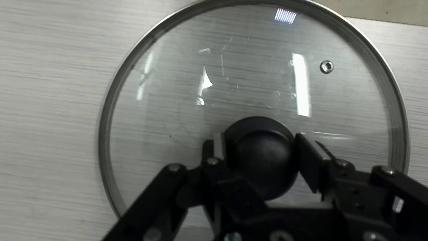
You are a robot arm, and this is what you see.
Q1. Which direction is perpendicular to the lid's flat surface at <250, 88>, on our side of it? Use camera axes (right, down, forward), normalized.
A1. (-0.01, 0.09, -1.00)

